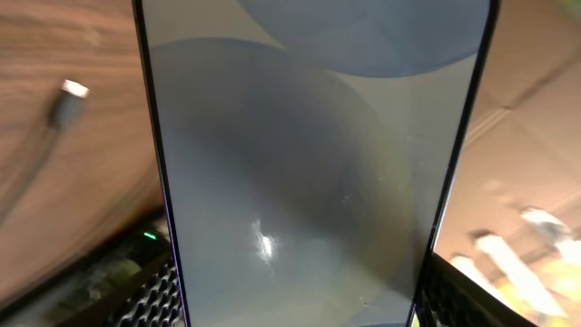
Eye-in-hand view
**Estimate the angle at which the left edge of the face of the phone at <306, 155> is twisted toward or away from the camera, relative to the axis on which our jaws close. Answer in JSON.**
{"direction": "away", "degrees": 1}

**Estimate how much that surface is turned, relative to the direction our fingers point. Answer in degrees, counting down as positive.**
-6

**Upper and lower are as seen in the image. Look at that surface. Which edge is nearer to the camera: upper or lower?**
Upper.

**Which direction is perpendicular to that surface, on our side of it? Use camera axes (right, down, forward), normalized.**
(-0.02, 0.34, -0.94)

